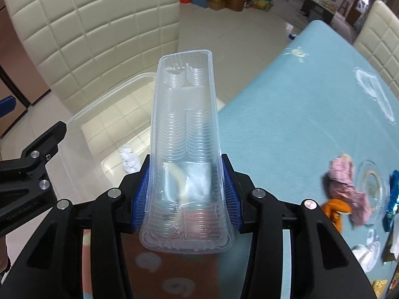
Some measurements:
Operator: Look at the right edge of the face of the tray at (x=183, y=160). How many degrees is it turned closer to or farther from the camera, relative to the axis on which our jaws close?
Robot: 3° closer.
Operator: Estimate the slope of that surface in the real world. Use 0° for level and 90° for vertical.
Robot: 6°.
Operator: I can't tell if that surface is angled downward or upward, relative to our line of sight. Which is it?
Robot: Up.
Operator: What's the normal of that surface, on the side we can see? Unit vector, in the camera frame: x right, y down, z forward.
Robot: [0.02, -0.39, -0.92]
